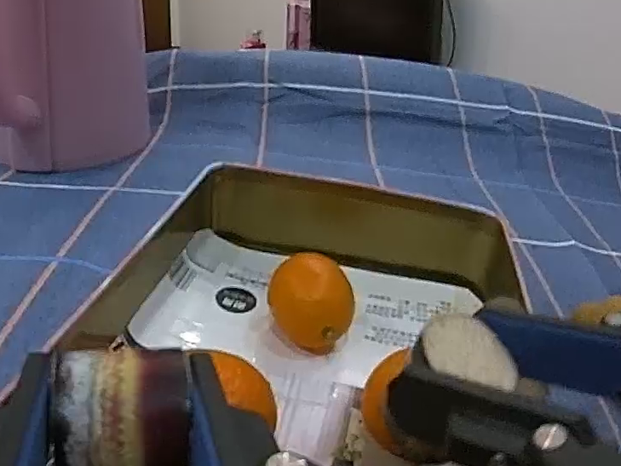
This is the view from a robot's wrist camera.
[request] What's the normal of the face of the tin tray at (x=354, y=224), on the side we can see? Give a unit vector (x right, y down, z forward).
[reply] x=-0.19, y=0.50, z=-0.84
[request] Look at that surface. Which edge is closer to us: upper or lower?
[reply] Upper.
